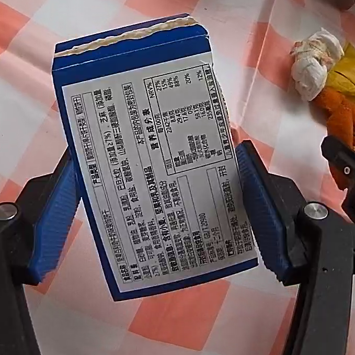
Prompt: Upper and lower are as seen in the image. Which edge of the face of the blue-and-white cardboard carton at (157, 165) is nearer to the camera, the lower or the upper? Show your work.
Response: Normal (right, down, forward): (0.12, 0.19, -0.97)
Result: Upper.

